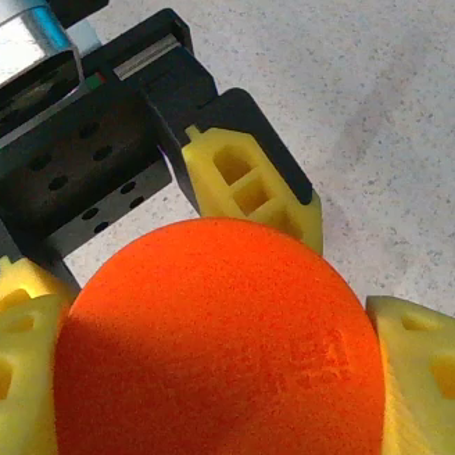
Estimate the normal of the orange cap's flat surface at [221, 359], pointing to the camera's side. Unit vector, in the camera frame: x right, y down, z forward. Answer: (0.00, -0.27, -0.96)
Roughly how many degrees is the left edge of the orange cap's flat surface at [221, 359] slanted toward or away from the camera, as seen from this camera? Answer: 0°
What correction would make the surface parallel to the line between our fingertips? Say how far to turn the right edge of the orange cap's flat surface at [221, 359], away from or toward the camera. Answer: 0°
